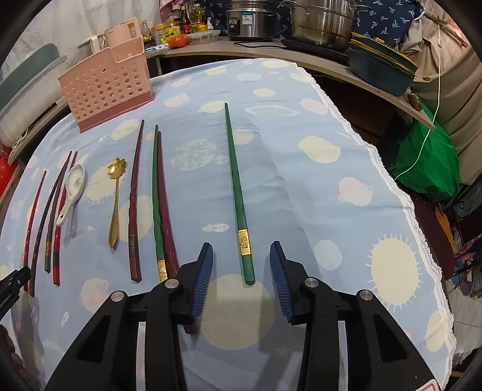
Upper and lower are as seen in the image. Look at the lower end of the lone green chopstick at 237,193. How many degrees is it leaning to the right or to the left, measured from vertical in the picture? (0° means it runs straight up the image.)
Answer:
8° right.
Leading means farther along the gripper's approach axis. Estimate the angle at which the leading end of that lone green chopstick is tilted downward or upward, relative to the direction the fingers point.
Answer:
41° up.
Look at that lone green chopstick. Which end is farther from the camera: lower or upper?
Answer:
Upper.
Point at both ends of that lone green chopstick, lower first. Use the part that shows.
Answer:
250,285 and 225,102
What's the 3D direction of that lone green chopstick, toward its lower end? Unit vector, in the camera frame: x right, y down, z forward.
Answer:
(0.12, 0.80, -0.59)
